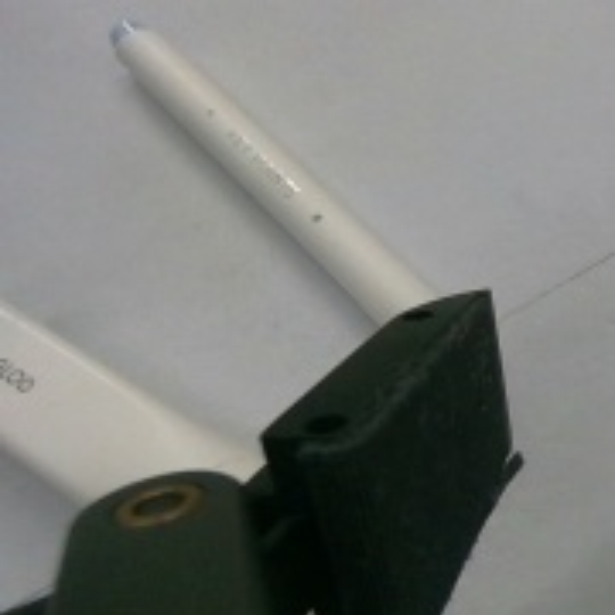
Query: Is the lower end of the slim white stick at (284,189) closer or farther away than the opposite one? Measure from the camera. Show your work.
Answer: Ends: lower (411,317); upper (120,25)
Axis, upper to lower (right, down, forward): (0.43, 0.54, -0.72)
Result: closer
